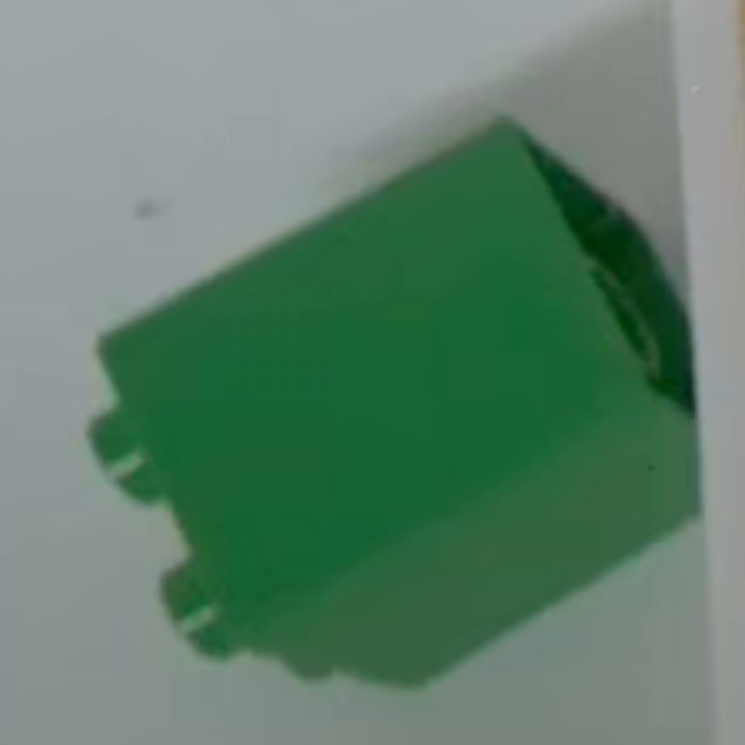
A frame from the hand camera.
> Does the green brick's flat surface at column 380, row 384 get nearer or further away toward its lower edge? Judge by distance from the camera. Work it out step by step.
Normal (right, down, forward): x=-0.43, y=-0.23, z=-0.87
Result: Nearer.
